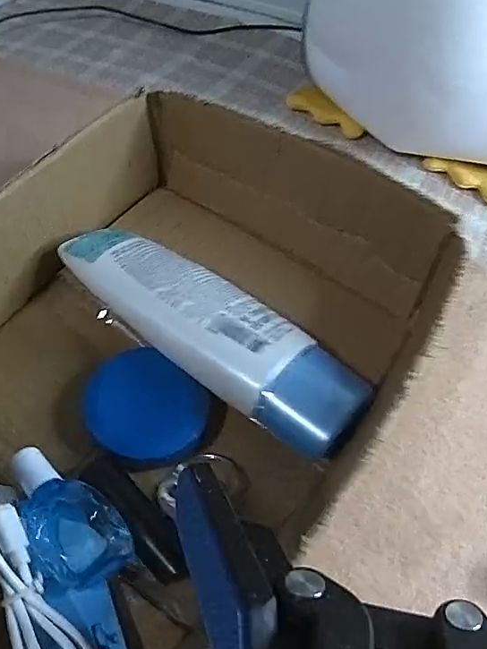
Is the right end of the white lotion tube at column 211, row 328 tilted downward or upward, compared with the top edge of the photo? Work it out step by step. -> Ends: right column 347, row 433; left column 72, row 228
Result: downward
